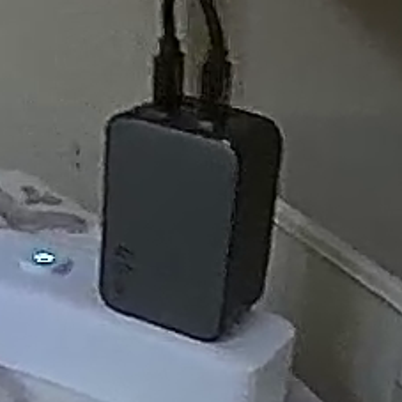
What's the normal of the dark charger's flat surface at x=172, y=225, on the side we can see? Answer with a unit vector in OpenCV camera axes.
(-0.30, 0.30, -0.90)
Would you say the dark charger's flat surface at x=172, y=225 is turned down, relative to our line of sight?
yes
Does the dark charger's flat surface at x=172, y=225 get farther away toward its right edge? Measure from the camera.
no
